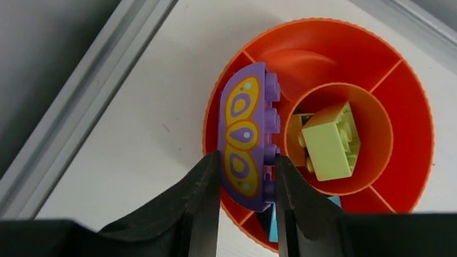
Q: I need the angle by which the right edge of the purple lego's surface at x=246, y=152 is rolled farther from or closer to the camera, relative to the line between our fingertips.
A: Closer by 28°.
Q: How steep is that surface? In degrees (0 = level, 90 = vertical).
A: 37°.
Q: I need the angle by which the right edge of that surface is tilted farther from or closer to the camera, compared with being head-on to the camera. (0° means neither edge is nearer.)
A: Closer by 31°.
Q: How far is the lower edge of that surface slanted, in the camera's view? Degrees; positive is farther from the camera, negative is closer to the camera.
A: -1
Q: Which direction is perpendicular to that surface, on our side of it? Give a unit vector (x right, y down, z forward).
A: [-0.55, -0.07, -0.83]
